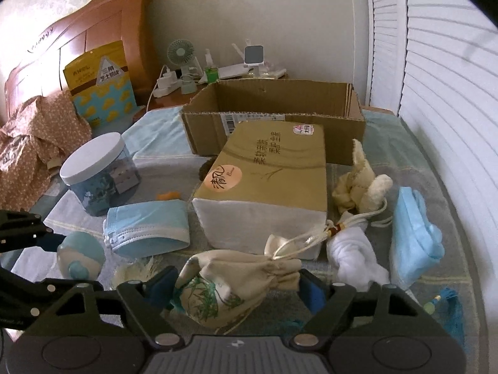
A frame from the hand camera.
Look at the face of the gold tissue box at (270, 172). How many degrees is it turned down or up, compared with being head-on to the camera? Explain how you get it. Normal (right, down, forward): (-0.10, -0.75, -0.66)
Result: up by 52°
